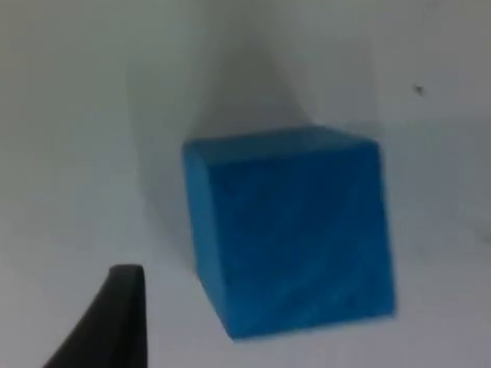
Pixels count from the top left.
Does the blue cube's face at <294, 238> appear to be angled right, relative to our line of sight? Yes
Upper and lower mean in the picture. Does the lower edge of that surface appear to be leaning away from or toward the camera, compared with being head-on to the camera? Away
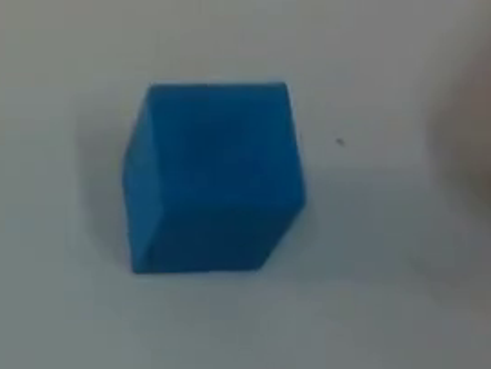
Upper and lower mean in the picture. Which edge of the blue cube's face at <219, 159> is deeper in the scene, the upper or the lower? Upper
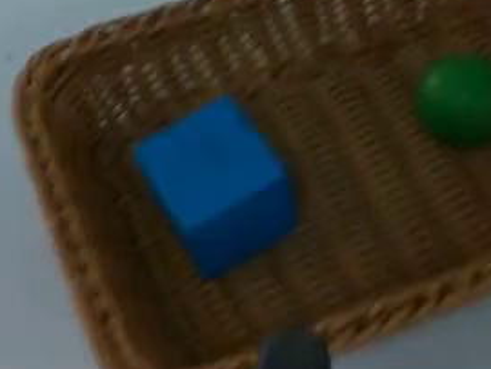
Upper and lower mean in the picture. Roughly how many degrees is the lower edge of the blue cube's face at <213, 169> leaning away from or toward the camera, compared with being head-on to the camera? Toward by 30 degrees
